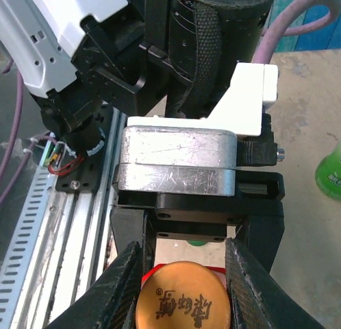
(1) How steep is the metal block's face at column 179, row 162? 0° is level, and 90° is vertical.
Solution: 29°
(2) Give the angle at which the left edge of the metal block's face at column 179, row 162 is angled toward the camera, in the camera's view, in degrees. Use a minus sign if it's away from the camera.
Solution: -4
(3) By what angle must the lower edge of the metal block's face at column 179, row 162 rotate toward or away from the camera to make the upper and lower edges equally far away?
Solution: turn it 6° away from the camera
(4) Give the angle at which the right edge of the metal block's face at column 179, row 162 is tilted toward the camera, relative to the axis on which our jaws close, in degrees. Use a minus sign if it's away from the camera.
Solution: 2
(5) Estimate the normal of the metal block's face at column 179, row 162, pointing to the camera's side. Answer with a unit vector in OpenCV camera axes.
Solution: (-0.10, -0.10, -0.99)
